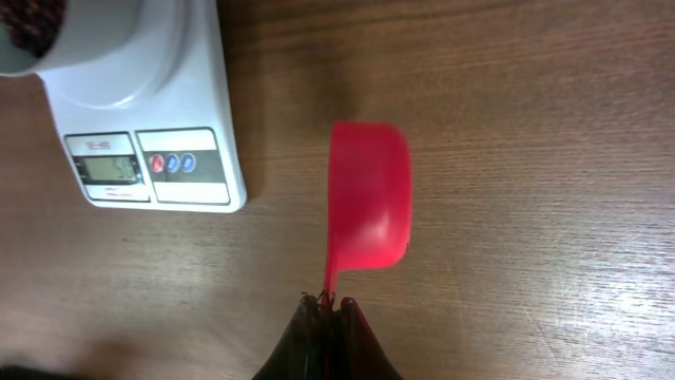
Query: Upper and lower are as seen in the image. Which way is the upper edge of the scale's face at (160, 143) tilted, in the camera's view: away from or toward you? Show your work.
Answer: Normal (right, down, forward): (-0.29, 0.36, -0.89)
Result: toward
